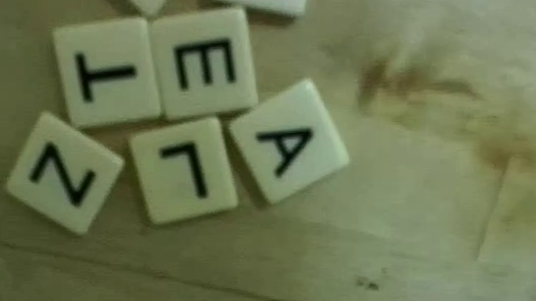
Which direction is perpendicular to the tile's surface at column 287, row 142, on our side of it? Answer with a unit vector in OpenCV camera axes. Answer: x=0.05, y=0.08, z=-1.00
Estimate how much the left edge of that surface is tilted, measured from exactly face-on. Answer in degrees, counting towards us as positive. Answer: 4
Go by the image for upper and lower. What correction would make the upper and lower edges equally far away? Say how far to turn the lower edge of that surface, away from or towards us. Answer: turn it 4 degrees towards us
